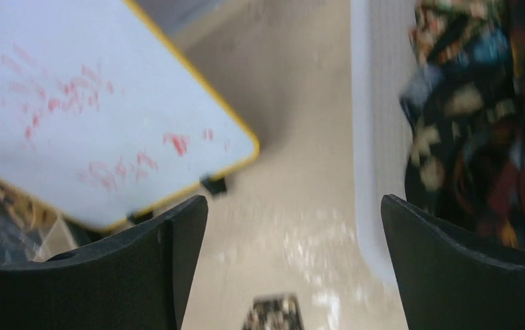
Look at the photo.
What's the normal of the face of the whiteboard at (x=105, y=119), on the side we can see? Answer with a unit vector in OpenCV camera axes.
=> x=-0.10, y=0.69, z=-0.72
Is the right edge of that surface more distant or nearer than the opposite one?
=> nearer
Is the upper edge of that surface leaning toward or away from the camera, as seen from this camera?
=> toward the camera
